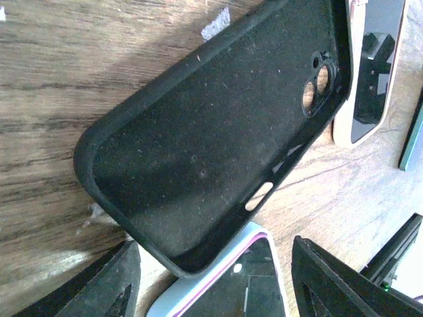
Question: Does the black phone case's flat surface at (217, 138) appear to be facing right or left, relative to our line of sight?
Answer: right

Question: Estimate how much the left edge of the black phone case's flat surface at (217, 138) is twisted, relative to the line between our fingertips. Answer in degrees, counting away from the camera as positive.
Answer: -42

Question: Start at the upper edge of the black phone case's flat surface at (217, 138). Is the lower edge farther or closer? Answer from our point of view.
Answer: farther

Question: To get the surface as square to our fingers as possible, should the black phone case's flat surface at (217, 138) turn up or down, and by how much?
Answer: turn it down by 5 deg

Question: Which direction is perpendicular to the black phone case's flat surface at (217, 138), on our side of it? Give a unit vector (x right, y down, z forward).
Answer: (0.65, 0.24, -0.72)

